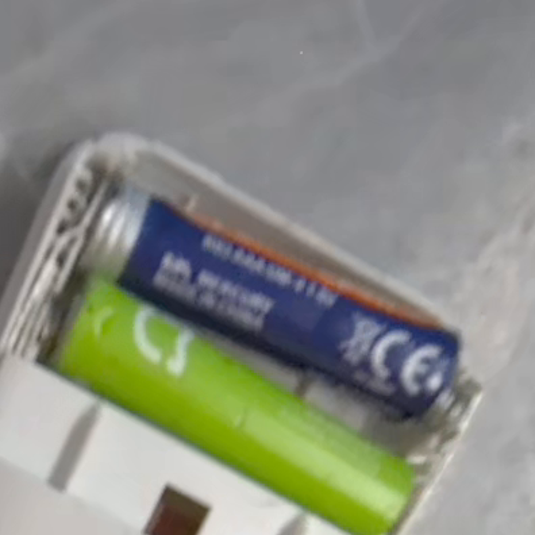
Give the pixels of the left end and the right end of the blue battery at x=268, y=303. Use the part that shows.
x=93, y=227 and x=452, y=382
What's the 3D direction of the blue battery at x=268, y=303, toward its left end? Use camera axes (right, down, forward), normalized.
(-0.89, -0.40, -0.21)
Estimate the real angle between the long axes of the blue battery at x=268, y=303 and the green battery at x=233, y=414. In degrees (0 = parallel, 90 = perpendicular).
8 degrees.
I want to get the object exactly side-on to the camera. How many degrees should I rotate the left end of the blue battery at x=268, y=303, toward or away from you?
Turn it 13 degrees away from me.
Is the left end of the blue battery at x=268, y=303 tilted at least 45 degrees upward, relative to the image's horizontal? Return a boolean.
False
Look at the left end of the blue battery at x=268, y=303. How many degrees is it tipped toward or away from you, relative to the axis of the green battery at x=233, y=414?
2 degrees away.
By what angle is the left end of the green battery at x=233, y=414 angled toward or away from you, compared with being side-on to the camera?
16 degrees toward.
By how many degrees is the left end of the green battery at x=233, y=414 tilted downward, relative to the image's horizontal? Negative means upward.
-31
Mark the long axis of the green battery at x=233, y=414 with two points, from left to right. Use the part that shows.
x=71, y=315 and x=401, y=516
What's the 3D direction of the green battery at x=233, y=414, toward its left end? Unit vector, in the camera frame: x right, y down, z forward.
(-0.83, -0.51, -0.23)
